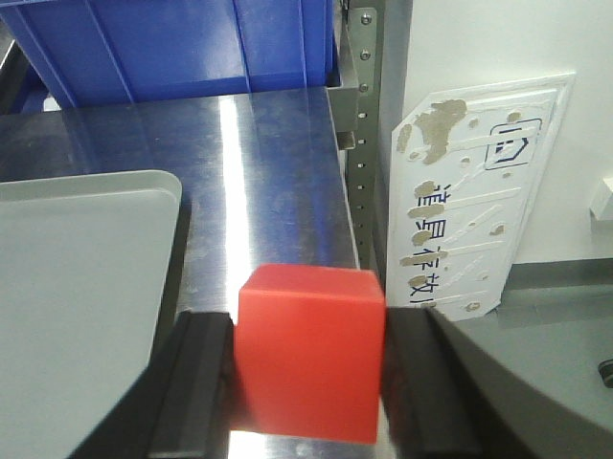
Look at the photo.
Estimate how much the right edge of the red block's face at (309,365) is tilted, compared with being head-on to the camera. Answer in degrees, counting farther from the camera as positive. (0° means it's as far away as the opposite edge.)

-4

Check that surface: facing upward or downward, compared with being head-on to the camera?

downward

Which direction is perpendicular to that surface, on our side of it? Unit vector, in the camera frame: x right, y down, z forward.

[-0.06, 0.15, -0.99]

